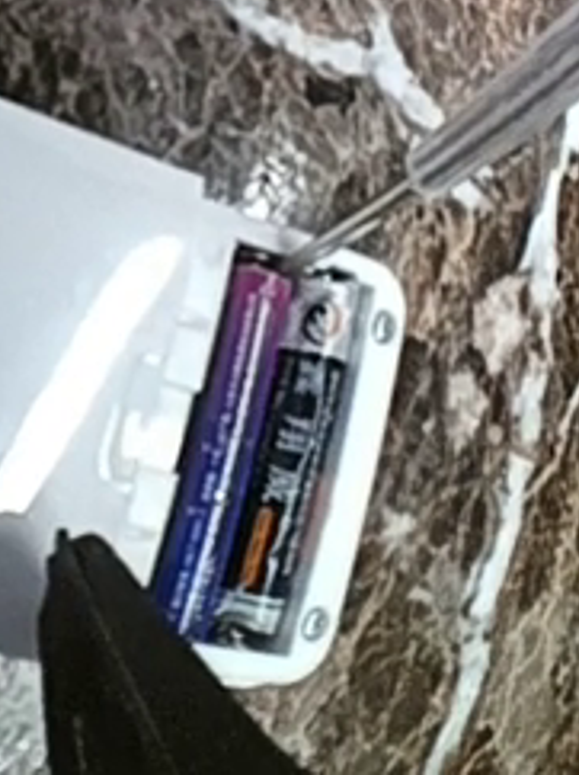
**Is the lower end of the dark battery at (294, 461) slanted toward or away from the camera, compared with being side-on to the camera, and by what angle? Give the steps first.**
Ends: lower (244, 644); upper (333, 275)
Axis, upper to lower (right, down, forward): (-0.20, 0.97, -0.15)
Result: Toward by 5 deg

